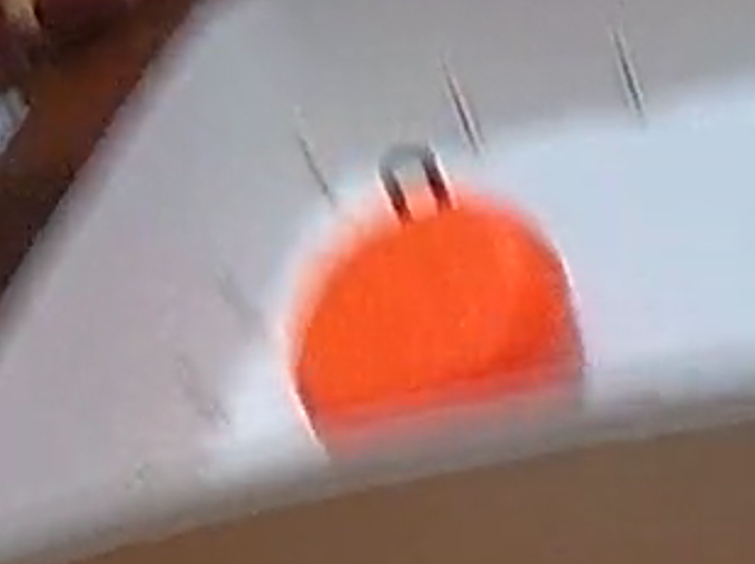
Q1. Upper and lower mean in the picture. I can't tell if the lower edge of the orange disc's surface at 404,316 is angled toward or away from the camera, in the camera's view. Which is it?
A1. toward

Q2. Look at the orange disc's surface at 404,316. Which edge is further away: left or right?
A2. left

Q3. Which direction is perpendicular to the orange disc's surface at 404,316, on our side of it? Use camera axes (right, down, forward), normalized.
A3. x=-0.42, y=-0.60, z=-0.68

